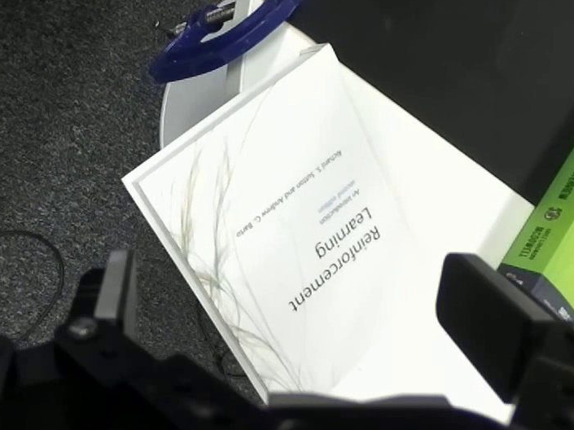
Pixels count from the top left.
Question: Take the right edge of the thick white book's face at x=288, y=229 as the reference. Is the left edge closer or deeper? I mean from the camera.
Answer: Closer.

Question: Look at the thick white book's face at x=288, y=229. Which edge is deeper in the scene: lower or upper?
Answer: Lower.

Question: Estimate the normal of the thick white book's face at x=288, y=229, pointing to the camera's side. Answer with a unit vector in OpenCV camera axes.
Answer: [0.60, 0.12, -0.79]

